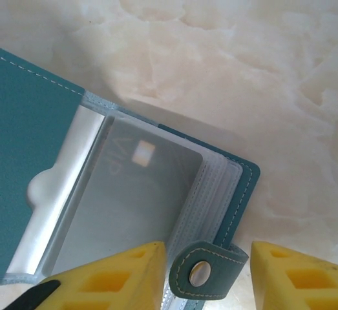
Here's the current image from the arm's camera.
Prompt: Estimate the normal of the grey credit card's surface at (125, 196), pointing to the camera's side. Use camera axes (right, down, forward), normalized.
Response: x=-0.18, y=-0.03, z=-0.98

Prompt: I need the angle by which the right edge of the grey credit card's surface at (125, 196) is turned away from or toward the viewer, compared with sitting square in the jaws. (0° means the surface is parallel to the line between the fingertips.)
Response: toward by 2 degrees

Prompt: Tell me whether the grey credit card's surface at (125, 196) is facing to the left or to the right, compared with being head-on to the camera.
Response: left

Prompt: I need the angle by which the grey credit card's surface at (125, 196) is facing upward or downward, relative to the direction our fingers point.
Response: up by 27 degrees

